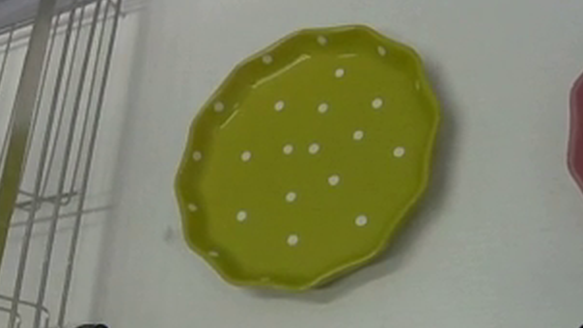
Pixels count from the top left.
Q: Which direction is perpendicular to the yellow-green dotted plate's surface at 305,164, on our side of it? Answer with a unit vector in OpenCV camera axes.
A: x=-0.47, y=-0.43, z=-0.77
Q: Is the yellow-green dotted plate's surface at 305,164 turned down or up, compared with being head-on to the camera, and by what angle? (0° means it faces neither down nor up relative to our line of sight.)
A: 29 deg up.
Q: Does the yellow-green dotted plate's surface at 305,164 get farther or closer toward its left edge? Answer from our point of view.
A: Farther.
